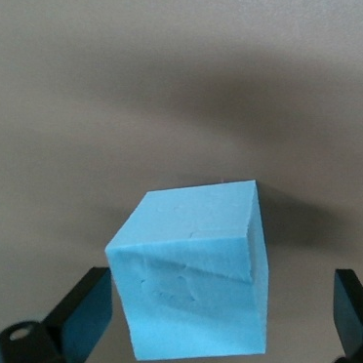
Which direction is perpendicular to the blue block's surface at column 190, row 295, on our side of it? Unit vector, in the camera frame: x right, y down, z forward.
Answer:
(-0.21, 0.40, -0.89)
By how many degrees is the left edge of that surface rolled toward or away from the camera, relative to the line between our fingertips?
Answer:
3° away
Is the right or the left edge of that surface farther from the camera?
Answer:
Left
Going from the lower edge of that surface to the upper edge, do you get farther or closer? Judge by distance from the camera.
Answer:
Closer
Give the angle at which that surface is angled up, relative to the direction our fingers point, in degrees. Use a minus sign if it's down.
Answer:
-12
